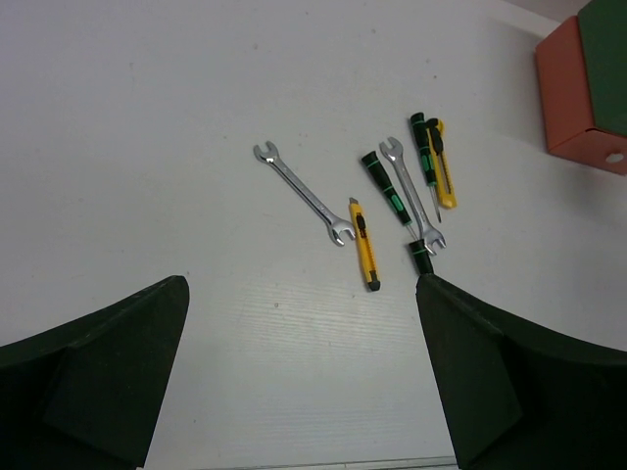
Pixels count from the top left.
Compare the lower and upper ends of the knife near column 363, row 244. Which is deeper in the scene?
the upper end

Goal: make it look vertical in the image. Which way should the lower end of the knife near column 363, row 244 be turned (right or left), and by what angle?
turn it left by 13°

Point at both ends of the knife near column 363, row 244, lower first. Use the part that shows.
column 374, row 291 and column 353, row 197

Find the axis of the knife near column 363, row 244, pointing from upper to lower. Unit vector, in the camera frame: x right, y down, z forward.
[0.19, 0.95, -0.25]

